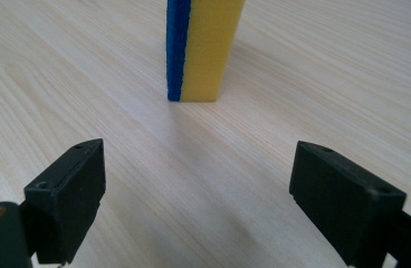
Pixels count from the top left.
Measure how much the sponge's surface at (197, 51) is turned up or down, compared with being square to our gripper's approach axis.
Down by 40 deg

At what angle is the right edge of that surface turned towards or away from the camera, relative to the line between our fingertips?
Away by 2 deg

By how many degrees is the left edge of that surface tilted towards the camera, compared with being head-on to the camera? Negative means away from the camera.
6

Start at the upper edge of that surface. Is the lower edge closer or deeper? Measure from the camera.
Deeper

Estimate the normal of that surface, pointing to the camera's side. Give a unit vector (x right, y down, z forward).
[0.09, 0.85, -0.52]

